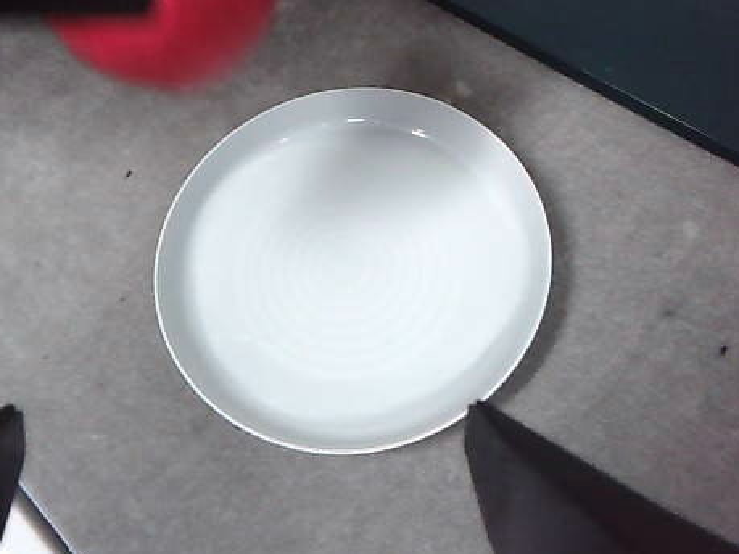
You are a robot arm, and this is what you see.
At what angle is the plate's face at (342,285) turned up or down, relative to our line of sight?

20 degrees up.

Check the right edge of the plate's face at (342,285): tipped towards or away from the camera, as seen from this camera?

Towards.

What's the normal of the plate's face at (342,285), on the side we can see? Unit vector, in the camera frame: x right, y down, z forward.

x=-0.10, y=-0.35, z=-0.93

